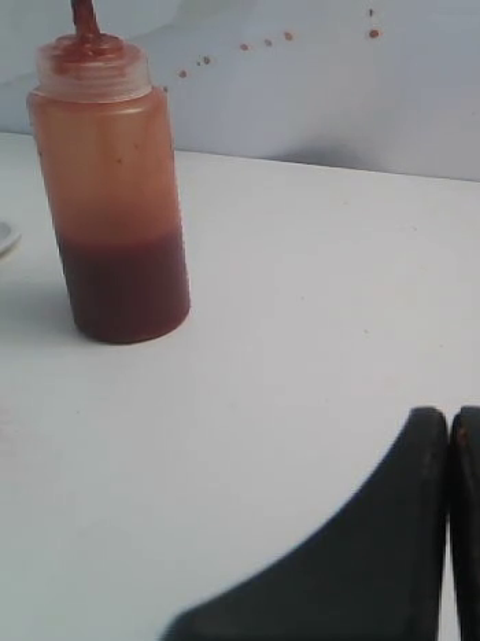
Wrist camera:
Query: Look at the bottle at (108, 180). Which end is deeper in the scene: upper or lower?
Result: The lower end
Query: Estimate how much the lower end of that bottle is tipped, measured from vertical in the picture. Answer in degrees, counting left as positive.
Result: -8
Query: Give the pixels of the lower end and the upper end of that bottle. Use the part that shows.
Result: (130, 342) and (84, 0)
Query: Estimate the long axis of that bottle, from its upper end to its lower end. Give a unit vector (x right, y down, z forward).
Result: x=0.04, y=0.87, z=0.50
